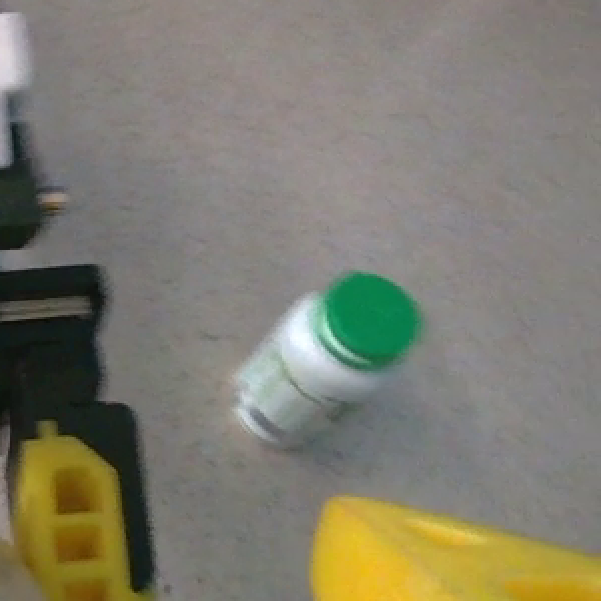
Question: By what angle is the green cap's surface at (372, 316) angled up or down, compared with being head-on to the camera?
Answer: Up by 28 degrees.

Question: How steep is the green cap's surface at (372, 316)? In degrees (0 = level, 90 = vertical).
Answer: 5 degrees.

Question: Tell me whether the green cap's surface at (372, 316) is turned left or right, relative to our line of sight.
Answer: Right.

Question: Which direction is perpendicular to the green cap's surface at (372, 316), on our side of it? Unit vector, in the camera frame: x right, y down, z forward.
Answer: (0.34, -0.45, -0.83)

